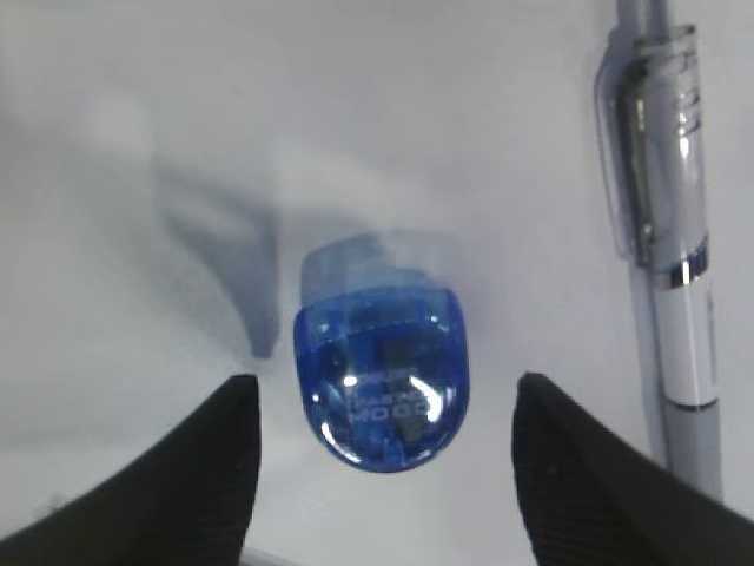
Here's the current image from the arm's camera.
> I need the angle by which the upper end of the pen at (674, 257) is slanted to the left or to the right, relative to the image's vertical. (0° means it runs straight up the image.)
7° left.
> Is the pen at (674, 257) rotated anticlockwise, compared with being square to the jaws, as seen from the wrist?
Yep.
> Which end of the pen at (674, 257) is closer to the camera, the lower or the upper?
Upper.
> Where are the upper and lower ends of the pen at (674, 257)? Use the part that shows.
(647, 25) and (703, 497)
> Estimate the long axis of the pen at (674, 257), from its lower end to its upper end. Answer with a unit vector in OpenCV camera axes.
(-0.29, -0.88, -0.38)
